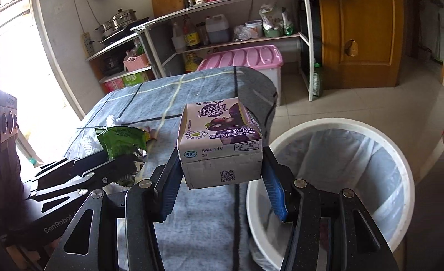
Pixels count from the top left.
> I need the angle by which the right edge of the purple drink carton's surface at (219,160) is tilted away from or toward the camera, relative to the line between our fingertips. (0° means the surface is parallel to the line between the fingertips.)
away by 5°
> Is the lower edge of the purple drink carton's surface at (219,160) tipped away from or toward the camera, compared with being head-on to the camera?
away
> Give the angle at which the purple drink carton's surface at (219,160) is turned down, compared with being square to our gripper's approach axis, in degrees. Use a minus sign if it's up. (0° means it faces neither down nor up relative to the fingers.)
5
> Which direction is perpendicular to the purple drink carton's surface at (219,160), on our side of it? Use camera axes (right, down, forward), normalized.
(0.09, 0.49, -0.87)
